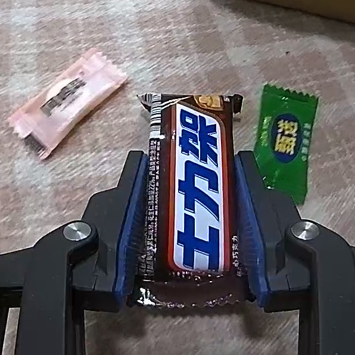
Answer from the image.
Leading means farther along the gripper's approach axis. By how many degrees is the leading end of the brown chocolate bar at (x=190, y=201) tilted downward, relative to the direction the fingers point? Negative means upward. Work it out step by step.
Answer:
Ends: upper (x=192, y=94); lower (x=189, y=307)
Axis, lower to upper (right, down, forward): (0.03, -0.94, 0.34)
Fingers: (0.02, -0.54, 0.84)
Result: -37
